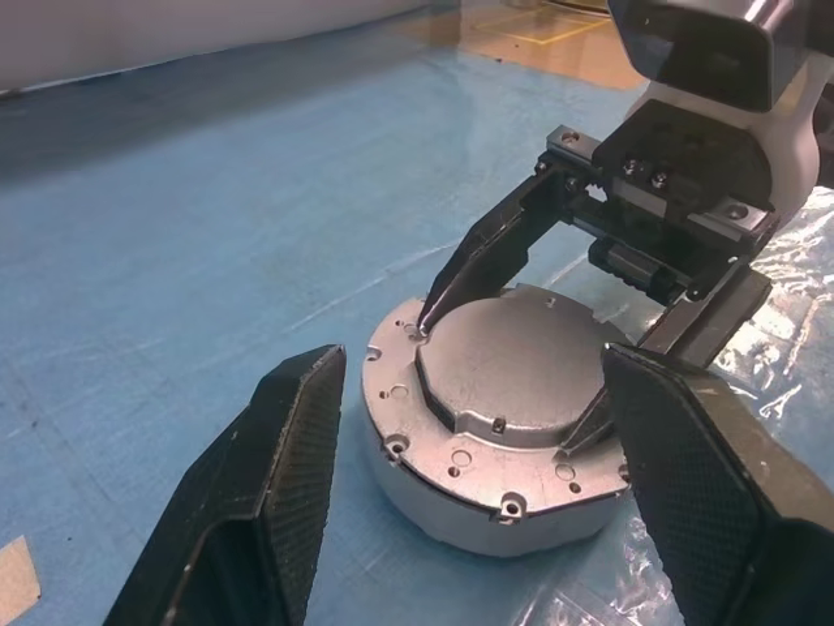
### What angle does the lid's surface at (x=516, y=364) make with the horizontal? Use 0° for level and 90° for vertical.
4°

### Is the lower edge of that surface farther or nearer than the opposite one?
nearer

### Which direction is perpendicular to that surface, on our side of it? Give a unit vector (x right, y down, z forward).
x=-0.03, y=-0.72, z=-0.69

